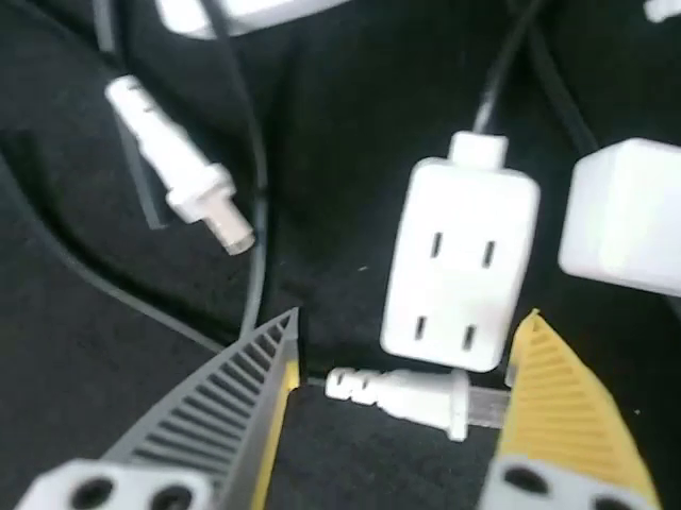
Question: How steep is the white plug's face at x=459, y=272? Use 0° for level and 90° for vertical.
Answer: 2 degrees.

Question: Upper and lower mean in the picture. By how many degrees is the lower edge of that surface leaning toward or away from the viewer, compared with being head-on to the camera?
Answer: Away by 14 degrees.

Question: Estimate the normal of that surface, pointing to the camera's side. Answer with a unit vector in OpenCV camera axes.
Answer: [-0.12, 0.21, -0.97]

